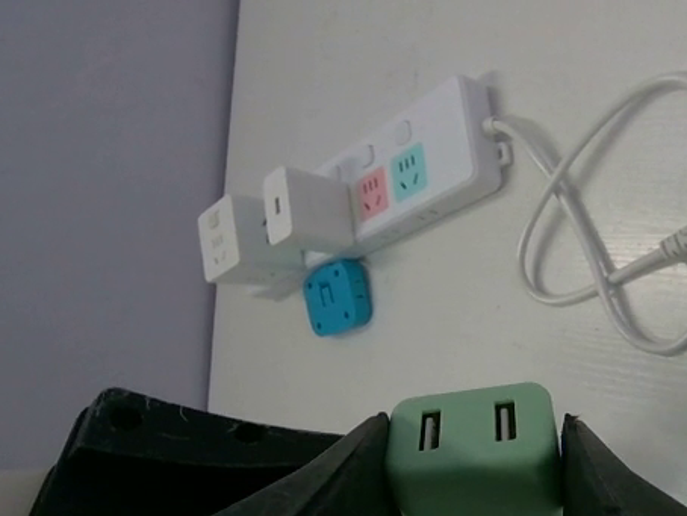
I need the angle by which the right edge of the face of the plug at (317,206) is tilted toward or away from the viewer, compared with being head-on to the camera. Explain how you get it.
Normal (right, down, forward): x=0.59, y=-0.28, z=-0.76
Result: 37 degrees away from the viewer.
